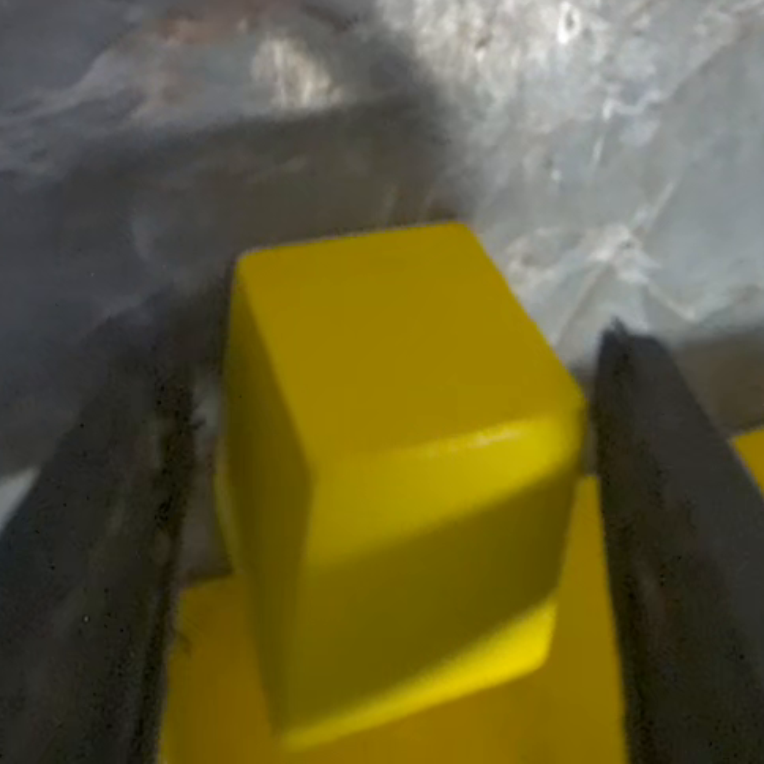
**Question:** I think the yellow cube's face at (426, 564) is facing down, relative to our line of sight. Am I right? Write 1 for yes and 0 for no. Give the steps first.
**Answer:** Normal (right, down, forward): (0.33, 0.62, -0.71)
Result: 1

